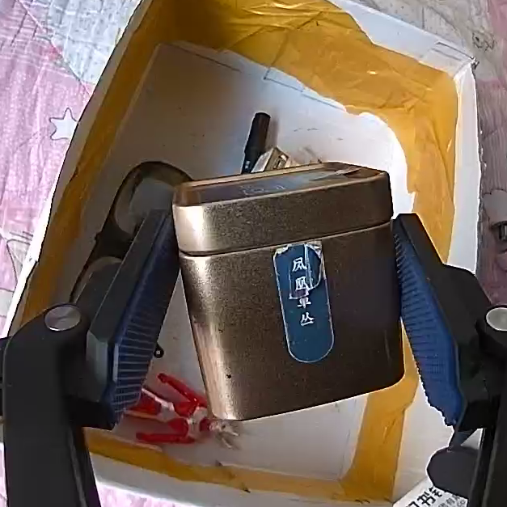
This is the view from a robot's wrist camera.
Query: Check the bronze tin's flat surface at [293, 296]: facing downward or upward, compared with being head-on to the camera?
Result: Downward.
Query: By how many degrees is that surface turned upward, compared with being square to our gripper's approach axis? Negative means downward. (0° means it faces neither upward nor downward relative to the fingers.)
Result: 22
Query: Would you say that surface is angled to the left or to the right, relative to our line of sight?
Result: To the right.
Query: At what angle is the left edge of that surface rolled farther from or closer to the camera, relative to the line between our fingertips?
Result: 7° closer to the camera.
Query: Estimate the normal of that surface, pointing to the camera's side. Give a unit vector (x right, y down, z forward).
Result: [0.08, 0.21, -0.97]
